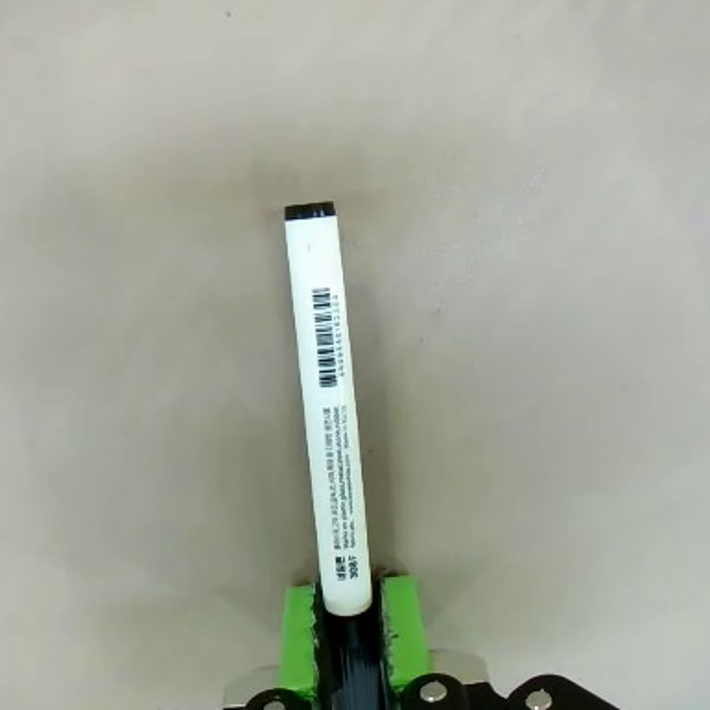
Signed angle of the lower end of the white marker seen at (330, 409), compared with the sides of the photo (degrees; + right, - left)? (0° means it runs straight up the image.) 6
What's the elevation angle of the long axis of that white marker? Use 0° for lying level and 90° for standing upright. 11°.
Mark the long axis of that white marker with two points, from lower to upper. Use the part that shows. (351, 615) and (307, 204)
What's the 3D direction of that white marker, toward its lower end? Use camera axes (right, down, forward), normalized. [0.11, 0.99, 0.03]
